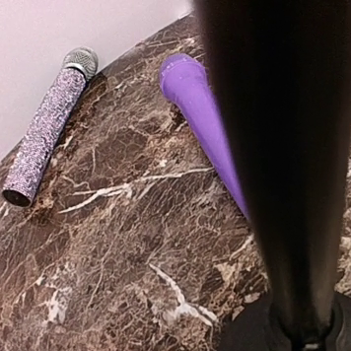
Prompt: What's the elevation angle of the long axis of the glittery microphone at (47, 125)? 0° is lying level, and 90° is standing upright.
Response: 2 degrees

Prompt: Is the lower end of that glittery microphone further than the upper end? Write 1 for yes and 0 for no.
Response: 0

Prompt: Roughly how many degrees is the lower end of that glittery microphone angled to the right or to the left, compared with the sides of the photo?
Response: left by 25 degrees

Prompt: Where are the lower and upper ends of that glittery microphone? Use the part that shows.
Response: (16, 205) and (88, 49)

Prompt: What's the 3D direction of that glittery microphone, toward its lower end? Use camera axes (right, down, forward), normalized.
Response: x=-0.12, y=0.81, z=-0.57

